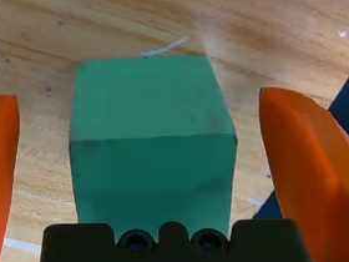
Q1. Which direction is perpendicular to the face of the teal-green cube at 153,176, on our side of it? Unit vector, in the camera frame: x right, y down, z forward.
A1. x=0.11, y=0.49, z=-0.87

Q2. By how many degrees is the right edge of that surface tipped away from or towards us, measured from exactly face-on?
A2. Away by 5°

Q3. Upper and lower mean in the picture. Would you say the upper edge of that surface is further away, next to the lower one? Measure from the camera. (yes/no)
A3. No

